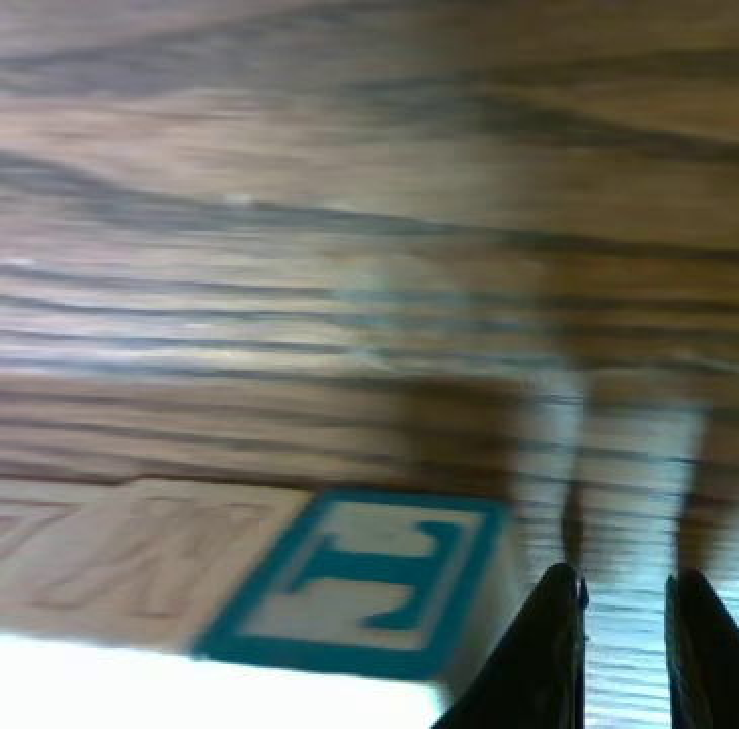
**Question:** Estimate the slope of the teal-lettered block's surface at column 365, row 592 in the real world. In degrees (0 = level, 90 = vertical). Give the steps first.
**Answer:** Normal (right, down, forward): [-0.20, -0.85, -0.49]
Up: [-0.44, 0.49, -0.75]
Result: 88°

